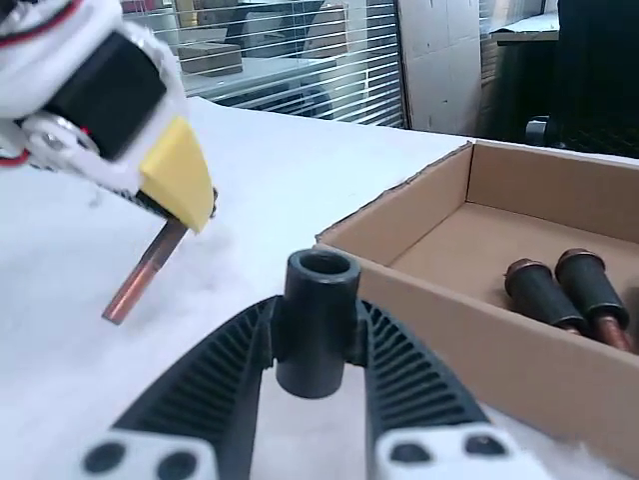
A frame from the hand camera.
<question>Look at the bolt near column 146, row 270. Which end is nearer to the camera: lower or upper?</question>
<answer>lower</answer>
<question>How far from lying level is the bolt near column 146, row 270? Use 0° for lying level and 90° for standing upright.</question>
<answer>27°</answer>
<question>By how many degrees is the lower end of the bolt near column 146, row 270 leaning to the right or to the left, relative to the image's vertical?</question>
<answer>left by 35°</answer>
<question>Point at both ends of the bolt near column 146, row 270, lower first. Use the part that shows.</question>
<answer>column 109, row 321 and column 179, row 222</answer>
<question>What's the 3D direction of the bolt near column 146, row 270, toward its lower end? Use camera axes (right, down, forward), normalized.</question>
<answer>x=-0.41, y=0.80, z=-0.44</answer>
